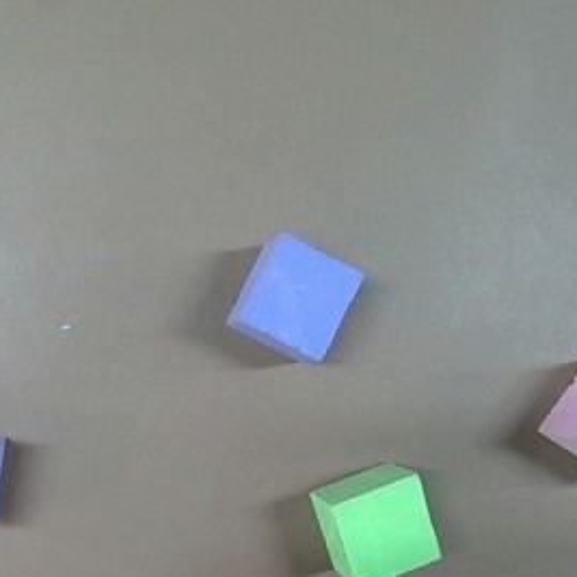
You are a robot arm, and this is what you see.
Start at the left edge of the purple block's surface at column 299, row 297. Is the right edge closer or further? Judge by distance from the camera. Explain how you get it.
Normal (right, down, forward): (0.19, -0.10, -0.98)
Result: Further
